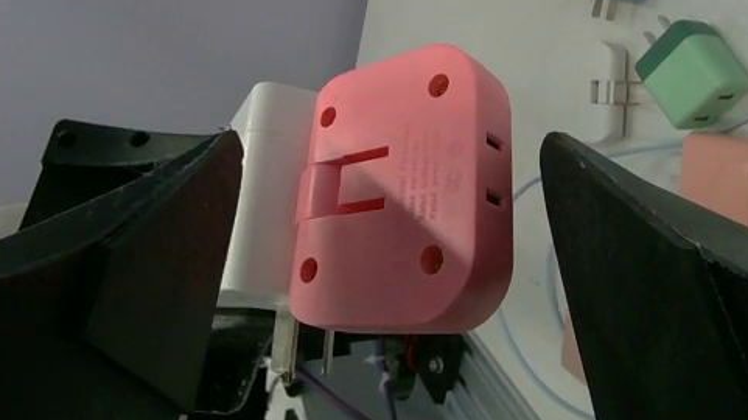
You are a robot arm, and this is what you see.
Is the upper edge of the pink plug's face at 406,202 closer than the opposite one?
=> no
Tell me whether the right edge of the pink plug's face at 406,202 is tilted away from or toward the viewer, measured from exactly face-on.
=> toward
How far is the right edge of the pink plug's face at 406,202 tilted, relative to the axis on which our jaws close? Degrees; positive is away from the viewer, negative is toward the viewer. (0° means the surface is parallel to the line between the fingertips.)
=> -40
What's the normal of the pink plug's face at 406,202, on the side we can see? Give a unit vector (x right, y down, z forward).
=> x=-0.67, y=-0.22, z=-0.71
